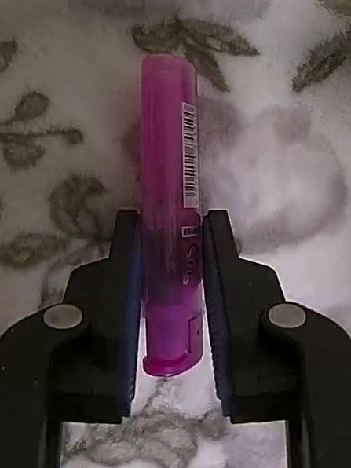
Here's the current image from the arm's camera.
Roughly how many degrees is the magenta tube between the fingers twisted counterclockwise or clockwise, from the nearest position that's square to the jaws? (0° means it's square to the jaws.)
3 degrees counterclockwise
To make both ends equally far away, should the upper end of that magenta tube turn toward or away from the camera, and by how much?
turn it 4 degrees away from the camera
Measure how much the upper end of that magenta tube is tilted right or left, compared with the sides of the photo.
2 degrees left
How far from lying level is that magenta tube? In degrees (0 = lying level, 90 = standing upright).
0 degrees
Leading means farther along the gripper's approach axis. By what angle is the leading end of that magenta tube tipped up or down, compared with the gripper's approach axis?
65 degrees up
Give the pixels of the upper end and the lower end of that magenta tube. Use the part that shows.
(164,54) and (176,377)
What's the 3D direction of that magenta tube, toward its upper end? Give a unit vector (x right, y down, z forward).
x=-0.04, y=-0.99, z=-0.10
